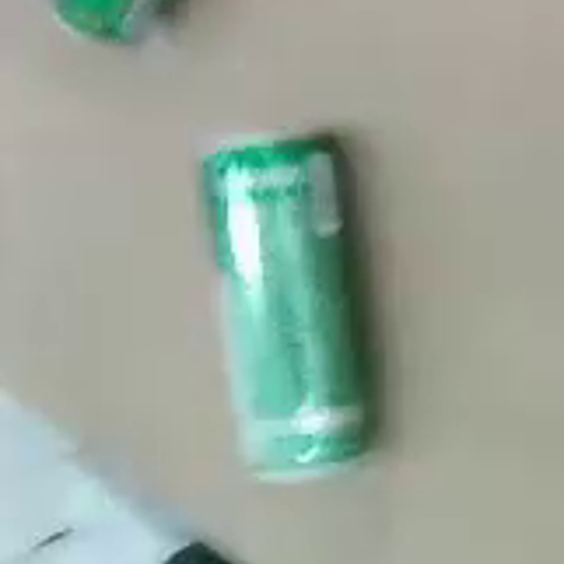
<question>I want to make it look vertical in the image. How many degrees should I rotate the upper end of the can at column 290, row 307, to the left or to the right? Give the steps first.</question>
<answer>Ends: upper column 268, row 138; lower column 313, row 476
Result: Turn it 8° right.</answer>
